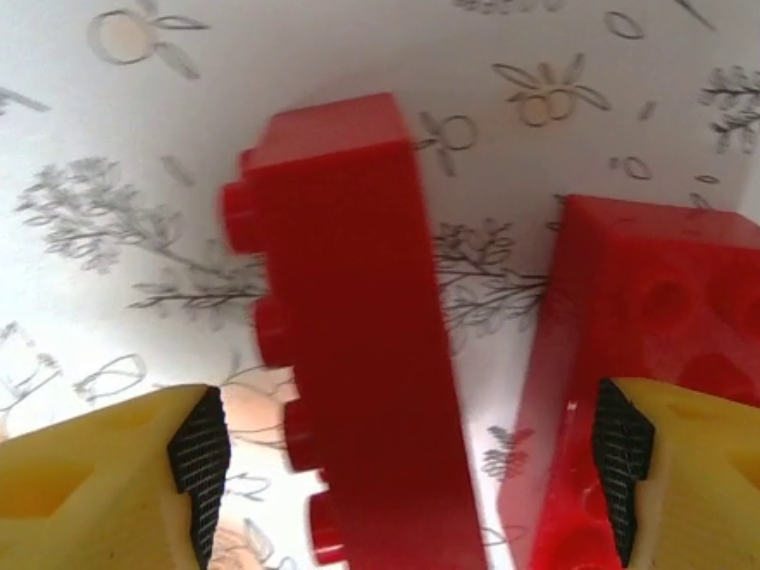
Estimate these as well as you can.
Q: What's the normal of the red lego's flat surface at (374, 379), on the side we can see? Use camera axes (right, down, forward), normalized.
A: [-0.01, 0.49, -0.87]
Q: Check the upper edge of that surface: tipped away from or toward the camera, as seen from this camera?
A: Toward the camera.
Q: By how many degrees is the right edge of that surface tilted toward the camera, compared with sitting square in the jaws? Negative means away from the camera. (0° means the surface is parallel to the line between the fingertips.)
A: -1
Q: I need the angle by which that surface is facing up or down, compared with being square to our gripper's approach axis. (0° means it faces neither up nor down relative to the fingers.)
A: 7 degrees up.
